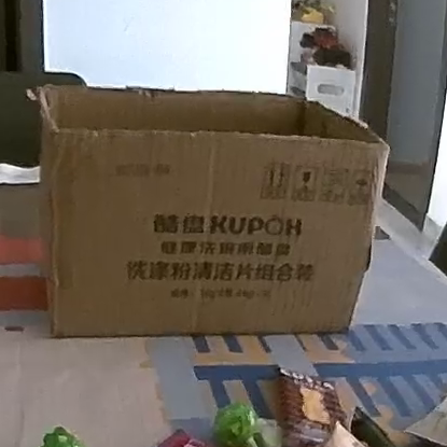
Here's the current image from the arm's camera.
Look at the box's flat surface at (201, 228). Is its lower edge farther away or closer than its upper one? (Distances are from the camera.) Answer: farther away
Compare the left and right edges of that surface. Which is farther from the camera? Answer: the right edge
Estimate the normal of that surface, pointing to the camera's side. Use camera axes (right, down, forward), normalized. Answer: x=0.25, y=0.40, z=-0.88
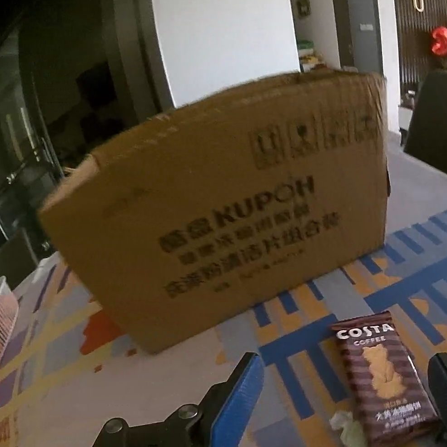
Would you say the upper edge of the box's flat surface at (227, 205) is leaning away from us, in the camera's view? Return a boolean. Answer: false
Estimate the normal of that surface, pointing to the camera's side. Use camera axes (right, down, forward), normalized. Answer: x=0.17, y=0.49, z=-0.86
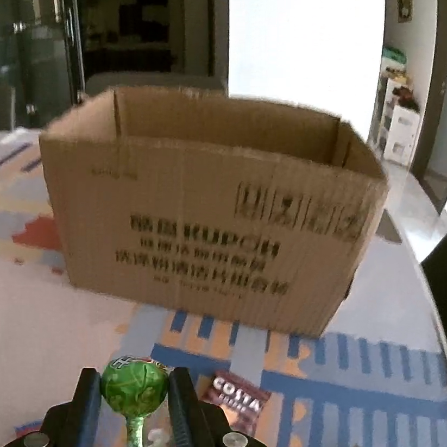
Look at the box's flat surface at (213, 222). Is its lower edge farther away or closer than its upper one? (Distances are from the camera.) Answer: farther away
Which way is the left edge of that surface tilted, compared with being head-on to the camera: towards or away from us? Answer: away from us
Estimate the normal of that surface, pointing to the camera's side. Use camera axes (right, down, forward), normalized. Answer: x=-0.15, y=0.57, z=-0.81
